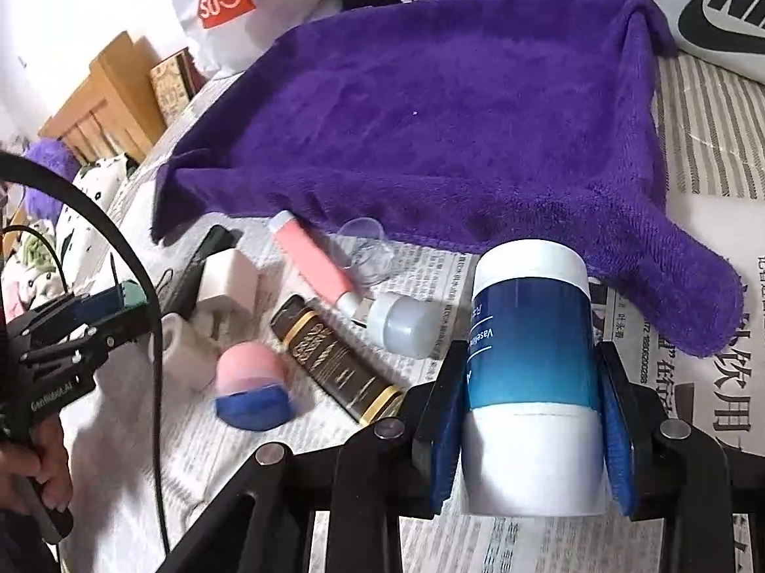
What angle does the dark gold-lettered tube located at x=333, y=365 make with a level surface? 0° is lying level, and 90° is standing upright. 1°
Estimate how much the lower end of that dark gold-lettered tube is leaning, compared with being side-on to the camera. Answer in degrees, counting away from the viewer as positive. -37
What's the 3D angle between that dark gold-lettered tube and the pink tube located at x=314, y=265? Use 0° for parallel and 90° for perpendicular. 6°
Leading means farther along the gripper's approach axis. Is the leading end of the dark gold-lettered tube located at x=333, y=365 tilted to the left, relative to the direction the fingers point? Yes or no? yes
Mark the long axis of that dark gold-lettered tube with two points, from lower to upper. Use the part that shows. x=390, y=419 and x=279, y=307
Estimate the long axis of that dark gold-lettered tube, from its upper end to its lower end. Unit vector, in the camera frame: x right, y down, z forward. (0.64, 0.47, -0.61)
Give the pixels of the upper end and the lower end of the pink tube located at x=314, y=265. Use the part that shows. x=275, y=215 and x=355, y=313
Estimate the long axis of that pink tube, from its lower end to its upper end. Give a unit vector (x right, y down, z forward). (-0.59, -0.57, 0.58)
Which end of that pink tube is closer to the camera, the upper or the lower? the lower end
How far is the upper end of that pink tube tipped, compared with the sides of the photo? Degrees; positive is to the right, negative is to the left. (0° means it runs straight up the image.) -39
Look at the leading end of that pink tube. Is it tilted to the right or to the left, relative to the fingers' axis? to the left
